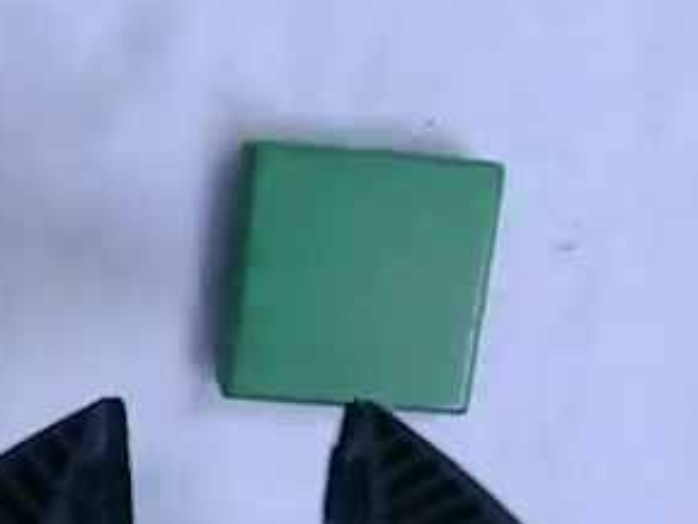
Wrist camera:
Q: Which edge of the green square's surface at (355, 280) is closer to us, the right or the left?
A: the left edge
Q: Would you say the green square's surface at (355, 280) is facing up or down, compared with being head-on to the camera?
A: down
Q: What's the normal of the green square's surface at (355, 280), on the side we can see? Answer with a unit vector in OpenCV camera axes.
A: (0.18, 0.19, -0.97)
